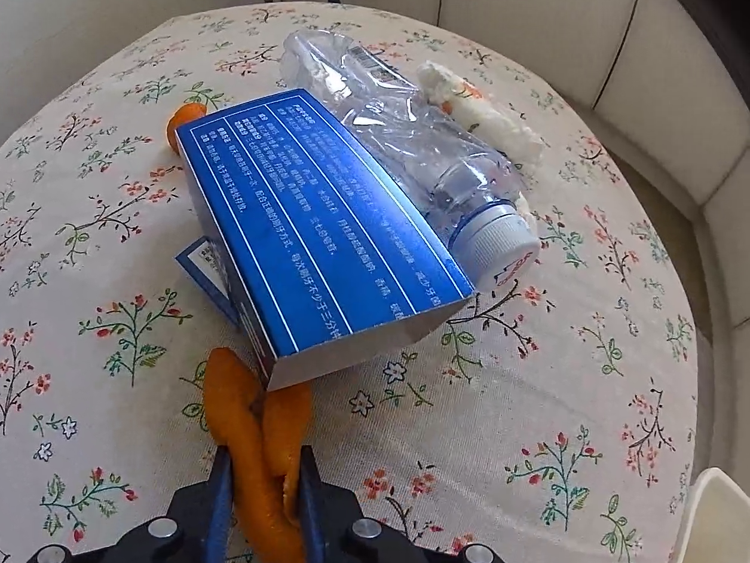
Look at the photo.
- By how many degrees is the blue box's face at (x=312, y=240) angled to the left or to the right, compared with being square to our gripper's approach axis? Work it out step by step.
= Normal (right, down, forward): (0.14, -0.48, -0.86)
Fingers: (-0.29, -0.03, 0.96)
Result: 9° to the left.
